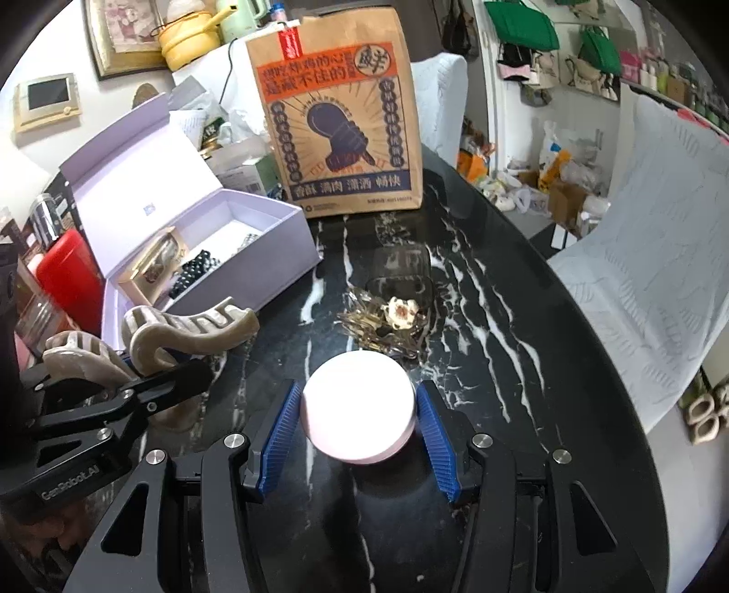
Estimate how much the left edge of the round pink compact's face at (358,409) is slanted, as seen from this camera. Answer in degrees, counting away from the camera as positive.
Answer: 14
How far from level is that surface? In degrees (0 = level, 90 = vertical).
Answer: 6°
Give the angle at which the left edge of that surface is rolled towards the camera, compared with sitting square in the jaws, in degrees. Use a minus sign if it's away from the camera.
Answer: -14
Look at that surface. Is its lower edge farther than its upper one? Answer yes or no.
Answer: no
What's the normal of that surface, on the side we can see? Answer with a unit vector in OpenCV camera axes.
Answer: [-0.22, -0.61, -0.76]
